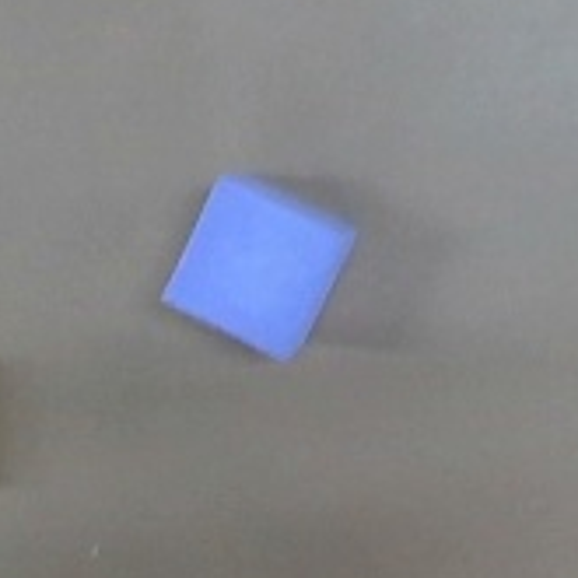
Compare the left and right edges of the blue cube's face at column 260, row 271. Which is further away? Left.
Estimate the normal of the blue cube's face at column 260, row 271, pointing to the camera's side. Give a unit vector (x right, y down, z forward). (-0.20, 0.08, -0.98)
